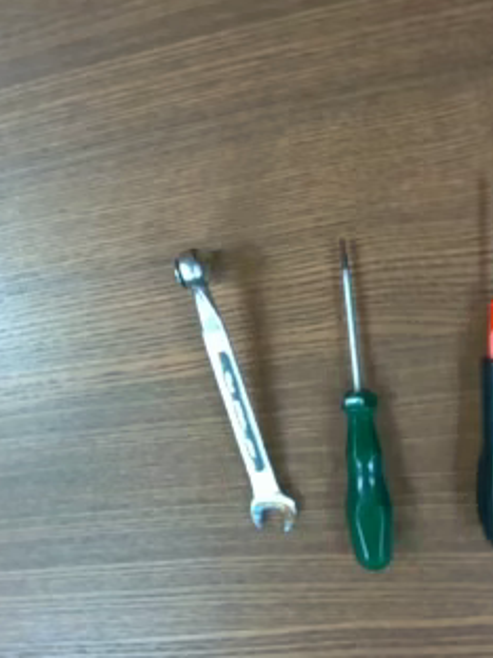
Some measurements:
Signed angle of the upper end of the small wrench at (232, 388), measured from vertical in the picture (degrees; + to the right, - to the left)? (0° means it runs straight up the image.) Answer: -18
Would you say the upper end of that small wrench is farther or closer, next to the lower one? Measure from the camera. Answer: Closer.
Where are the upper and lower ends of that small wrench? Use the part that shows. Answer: (187, 251) and (280, 533)
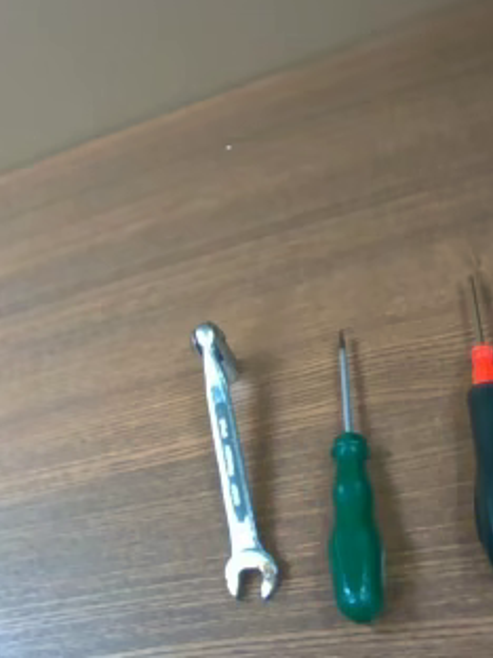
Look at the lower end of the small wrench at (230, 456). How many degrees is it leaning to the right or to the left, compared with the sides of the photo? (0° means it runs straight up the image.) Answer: To the right by 9°.
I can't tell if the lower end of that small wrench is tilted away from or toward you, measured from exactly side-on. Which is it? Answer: Toward me.
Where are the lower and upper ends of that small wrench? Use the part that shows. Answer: (254, 602) and (208, 322)
